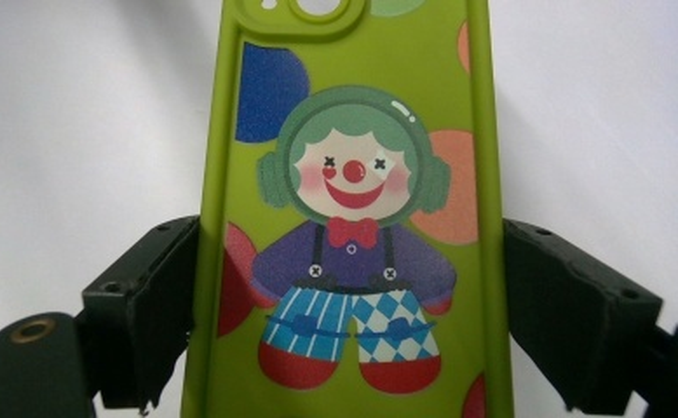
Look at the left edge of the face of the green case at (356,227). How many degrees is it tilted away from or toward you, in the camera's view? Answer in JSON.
{"direction": "toward", "degrees": 4}
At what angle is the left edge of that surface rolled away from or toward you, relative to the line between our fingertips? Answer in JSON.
{"direction": "away", "degrees": 3}
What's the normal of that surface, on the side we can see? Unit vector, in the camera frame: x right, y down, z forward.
(0.03, -0.18, -0.98)
